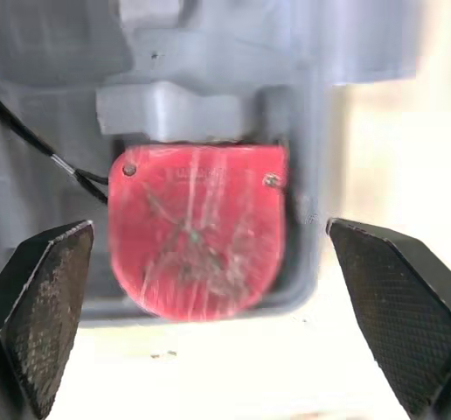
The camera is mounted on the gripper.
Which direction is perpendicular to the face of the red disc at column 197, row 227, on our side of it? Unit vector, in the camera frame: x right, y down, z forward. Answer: x=0.17, y=0.08, z=-0.98
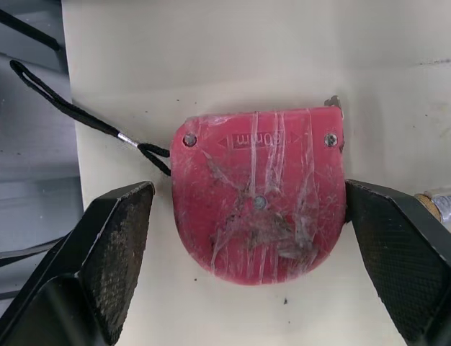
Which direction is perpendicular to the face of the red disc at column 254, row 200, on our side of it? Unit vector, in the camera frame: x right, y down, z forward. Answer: x=0.00, y=-0.02, z=-1.00
